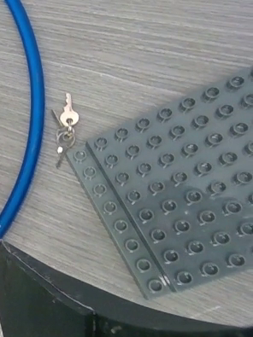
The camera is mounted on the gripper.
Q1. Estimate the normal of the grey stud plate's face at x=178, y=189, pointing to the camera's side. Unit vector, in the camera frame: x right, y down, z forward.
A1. x=0.17, y=-0.31, z=-0.94

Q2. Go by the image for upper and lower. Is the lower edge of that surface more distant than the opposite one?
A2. No

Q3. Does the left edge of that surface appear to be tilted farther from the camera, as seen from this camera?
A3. No

